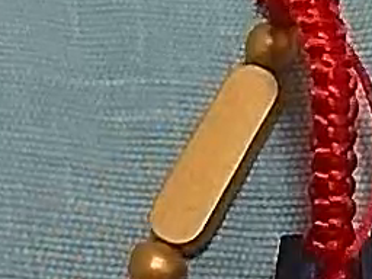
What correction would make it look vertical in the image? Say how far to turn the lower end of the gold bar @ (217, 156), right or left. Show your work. Ends: lower (168, 244); upper (267, 69)
Result: turn it 29 degrees right
